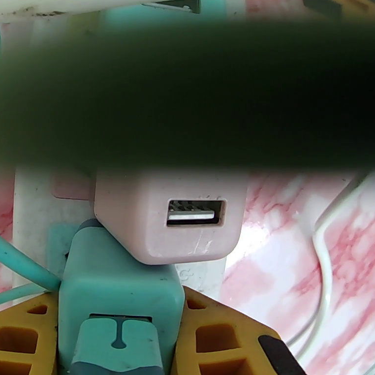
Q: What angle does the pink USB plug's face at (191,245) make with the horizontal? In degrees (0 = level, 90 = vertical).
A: 6°.
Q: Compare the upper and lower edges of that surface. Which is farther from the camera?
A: The lower edge.
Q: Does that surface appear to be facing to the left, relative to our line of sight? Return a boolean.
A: False
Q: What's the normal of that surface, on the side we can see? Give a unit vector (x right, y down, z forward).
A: (0.25, 0.17, -0.95)
